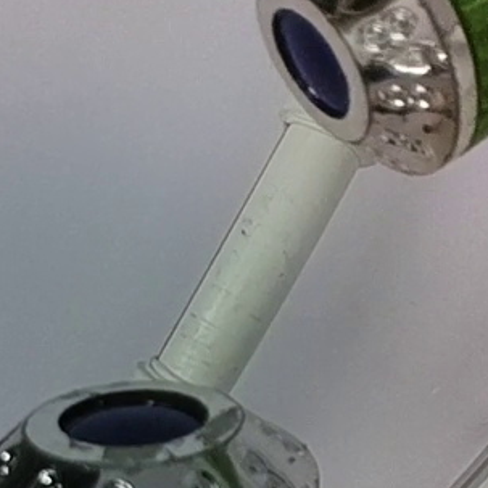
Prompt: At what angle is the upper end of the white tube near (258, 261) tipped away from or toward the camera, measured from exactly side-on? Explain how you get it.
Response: Ends: upper (328, 124); lower (185, 397)
Axis, lower to upper (right, down, forward): [0.46, -0.89, 0.00]
Result: 1° toward.

